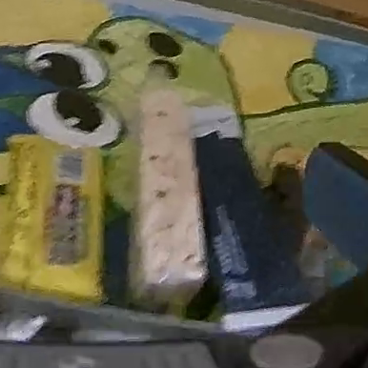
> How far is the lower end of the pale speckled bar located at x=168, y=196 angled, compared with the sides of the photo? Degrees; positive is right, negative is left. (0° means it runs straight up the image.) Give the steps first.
Ends: lower x=167, y=311; upper x=167, y=81
Result: 0
